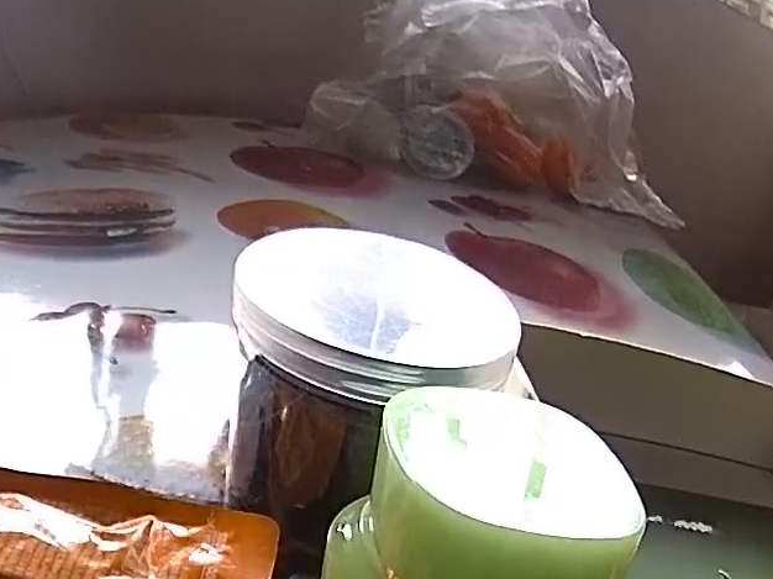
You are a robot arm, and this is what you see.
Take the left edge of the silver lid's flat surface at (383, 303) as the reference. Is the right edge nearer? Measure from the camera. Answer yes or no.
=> no
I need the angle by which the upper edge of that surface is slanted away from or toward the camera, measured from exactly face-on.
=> 62 degrees away from the camera
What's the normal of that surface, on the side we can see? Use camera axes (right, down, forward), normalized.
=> x=0.16, y=-0.88, z=-0.44
